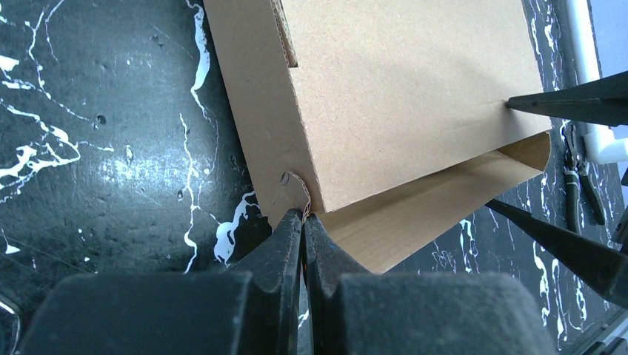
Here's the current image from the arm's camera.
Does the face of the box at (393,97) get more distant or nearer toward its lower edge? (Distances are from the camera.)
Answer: Nearer
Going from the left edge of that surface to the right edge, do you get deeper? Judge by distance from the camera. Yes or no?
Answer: Yes
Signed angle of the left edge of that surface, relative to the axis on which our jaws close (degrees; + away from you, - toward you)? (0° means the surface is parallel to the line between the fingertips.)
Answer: -32
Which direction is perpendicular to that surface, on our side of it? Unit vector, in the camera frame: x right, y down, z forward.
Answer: (0.55, -0.14, -0.82)
